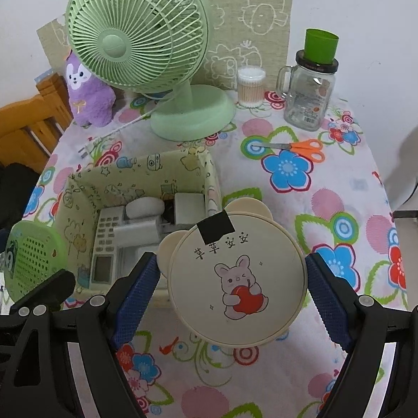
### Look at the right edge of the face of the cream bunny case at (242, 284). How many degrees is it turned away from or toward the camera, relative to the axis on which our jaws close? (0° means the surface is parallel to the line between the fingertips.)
Toward by 1°.

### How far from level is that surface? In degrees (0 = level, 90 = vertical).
8°.

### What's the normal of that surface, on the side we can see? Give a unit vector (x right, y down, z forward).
(-0.11, -0.34, -0.93)

